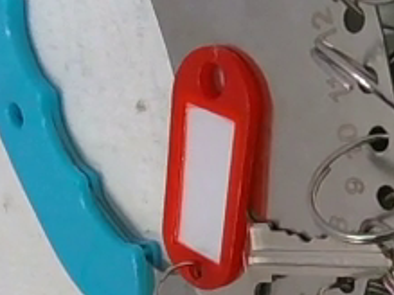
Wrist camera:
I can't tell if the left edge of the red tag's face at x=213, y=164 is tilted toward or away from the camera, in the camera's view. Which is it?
away
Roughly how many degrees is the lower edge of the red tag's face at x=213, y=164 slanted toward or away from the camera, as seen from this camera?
7° away
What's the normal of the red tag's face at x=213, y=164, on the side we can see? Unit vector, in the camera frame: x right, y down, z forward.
(-0.75, 0.07, -0.66)
